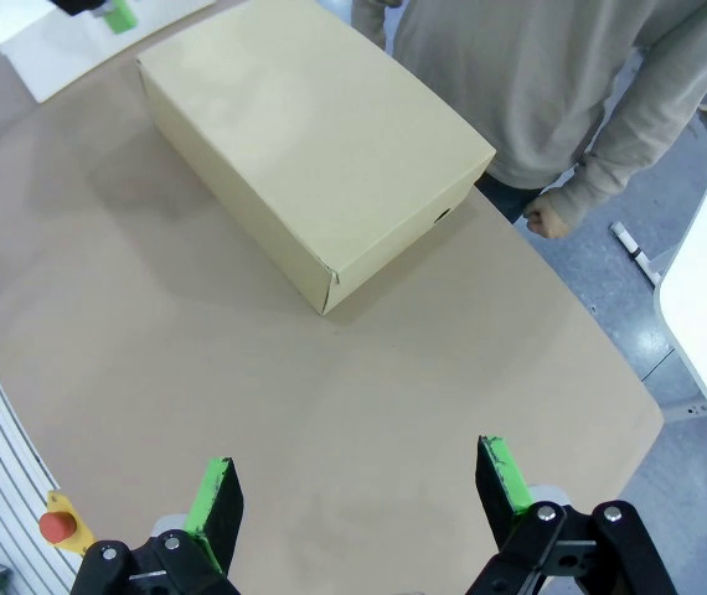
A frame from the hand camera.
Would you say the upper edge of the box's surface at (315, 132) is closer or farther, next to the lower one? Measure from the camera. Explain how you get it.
Normal (right, down, forward): x=0.13, y=-0.30, z=-0.94
Result: farther
